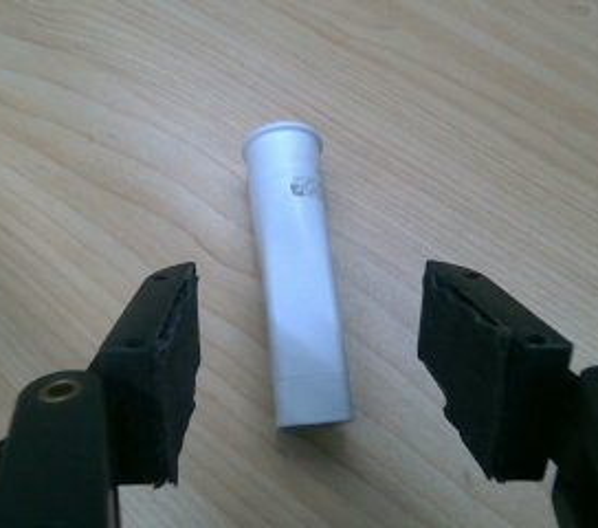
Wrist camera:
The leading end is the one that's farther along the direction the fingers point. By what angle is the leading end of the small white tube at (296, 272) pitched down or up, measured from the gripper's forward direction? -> 52 degrees up
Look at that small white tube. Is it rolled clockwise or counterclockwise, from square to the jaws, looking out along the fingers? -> counterclockwise
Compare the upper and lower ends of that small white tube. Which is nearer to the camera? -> lower
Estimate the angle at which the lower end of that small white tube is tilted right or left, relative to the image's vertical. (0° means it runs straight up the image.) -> 8 degrees right
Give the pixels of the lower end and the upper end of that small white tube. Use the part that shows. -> (318, 424) and (275, 123)
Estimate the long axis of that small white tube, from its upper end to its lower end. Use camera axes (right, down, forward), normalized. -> x=0.13, y=0.94, z=-0.33
